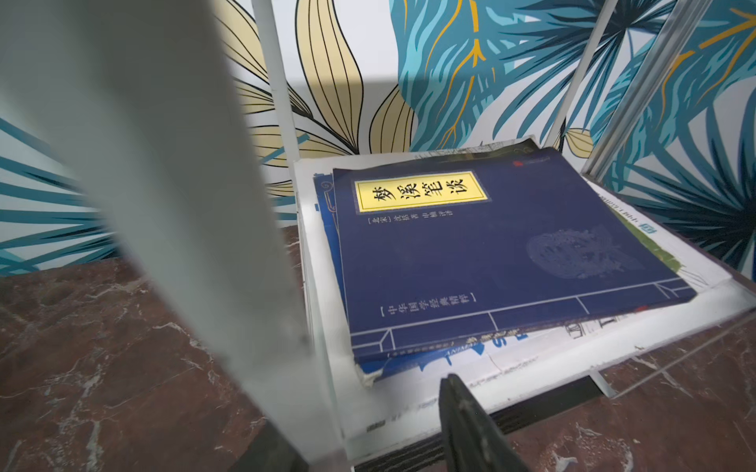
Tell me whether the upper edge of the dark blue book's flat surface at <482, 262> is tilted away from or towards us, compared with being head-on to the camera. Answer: Away from us
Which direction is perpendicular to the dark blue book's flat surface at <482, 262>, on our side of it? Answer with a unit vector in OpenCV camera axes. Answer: x=0.04, y=-0.69, z=-0.72
